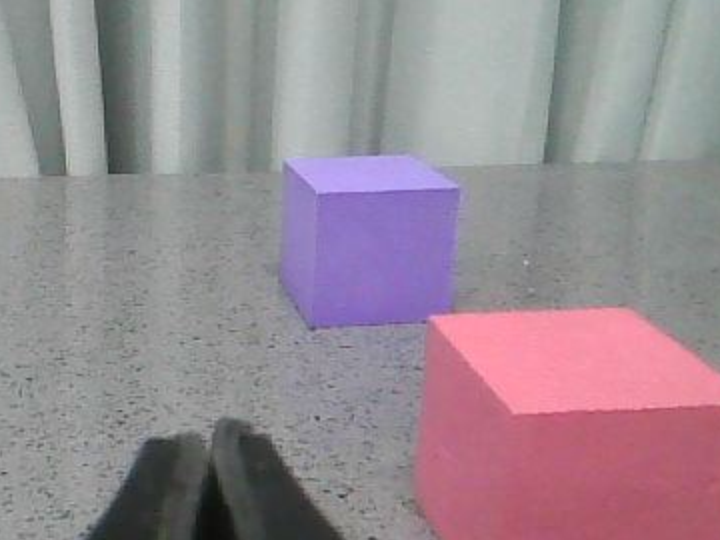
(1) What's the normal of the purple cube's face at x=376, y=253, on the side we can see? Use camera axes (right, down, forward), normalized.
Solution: (0.32, 0.35, -0.88)
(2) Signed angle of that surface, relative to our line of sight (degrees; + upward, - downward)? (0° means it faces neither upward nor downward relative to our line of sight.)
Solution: -21
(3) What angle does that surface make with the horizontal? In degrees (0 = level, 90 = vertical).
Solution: 90°
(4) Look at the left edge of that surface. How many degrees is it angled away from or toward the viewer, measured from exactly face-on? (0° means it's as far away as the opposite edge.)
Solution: 21° toward
